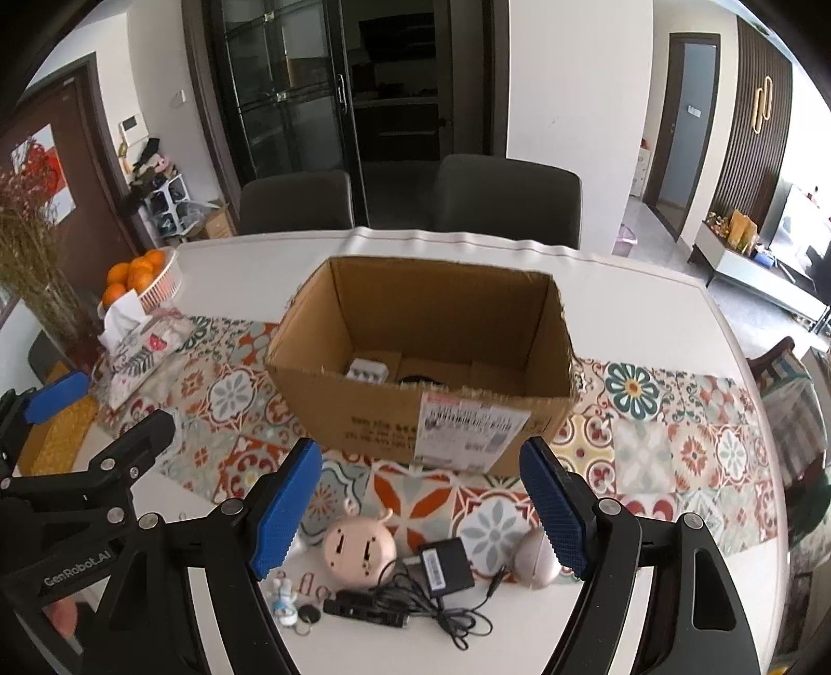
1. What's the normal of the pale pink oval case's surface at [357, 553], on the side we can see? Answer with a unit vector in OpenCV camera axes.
x=-0.14, y=-0.60, z=-0.79
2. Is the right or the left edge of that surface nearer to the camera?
right
